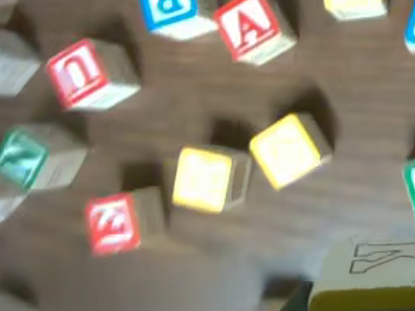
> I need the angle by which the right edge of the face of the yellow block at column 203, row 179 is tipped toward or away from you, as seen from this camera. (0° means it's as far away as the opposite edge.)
29 degrees toward me
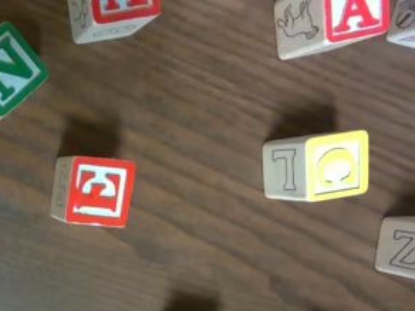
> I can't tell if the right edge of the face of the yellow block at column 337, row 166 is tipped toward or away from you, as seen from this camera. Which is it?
away from me
